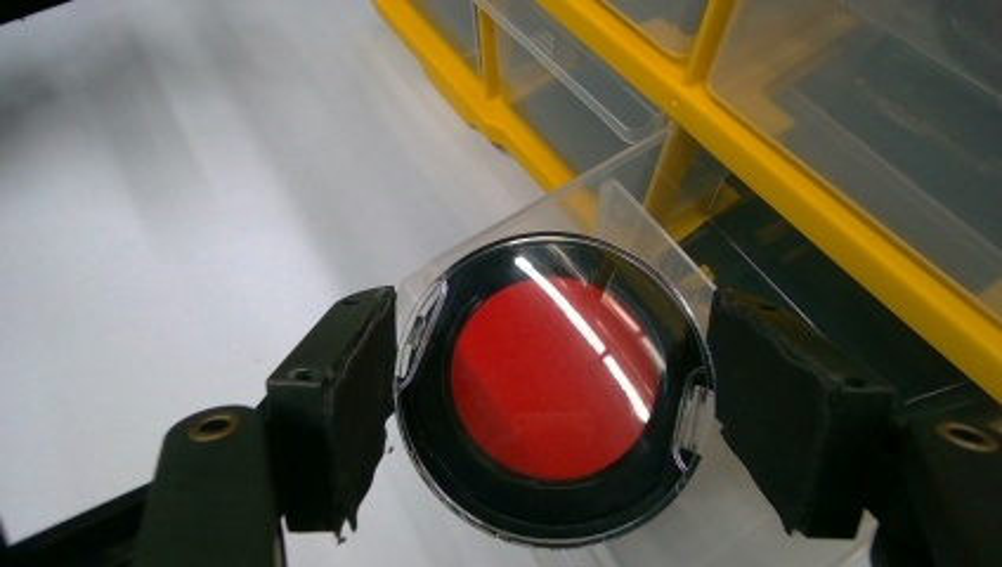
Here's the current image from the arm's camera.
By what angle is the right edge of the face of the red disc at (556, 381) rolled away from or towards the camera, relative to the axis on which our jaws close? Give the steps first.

Normal (right, down, forward): x=-0.08, y=-0.32, z=-0.94
Line between the fingertips: x=1.00, y=0.01, z=0.01
Result: towards by 5 degrees

